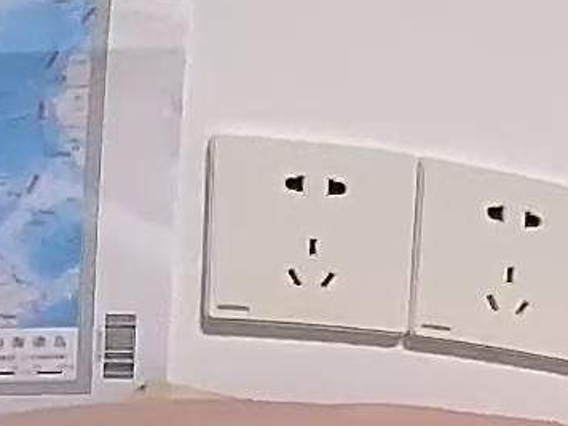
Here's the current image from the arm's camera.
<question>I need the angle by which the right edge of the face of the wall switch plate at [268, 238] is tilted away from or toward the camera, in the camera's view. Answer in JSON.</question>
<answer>{"direction": "away", "degrees": 7}</answer>
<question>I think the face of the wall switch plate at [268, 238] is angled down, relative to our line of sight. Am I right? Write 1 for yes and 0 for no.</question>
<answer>0</answer>
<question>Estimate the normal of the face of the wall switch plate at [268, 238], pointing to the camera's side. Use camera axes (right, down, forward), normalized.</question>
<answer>[0.14, -0.21, -0.97]</answer>
